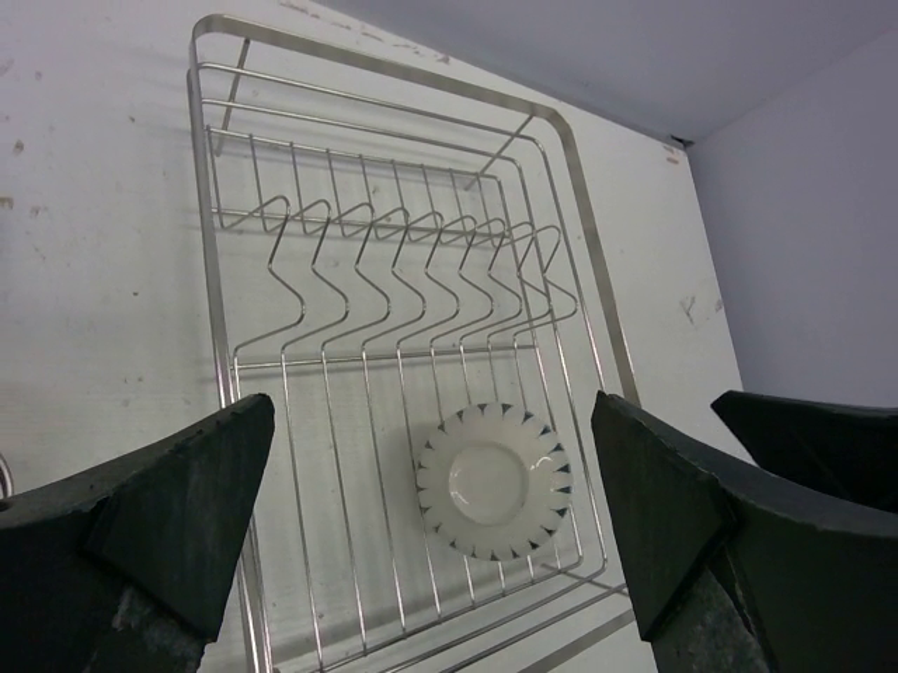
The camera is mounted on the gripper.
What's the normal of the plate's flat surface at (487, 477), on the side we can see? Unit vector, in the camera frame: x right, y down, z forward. [-0.23, -0.36, -0.90]
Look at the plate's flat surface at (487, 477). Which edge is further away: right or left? the left edge
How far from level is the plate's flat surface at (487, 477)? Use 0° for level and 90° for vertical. 47°
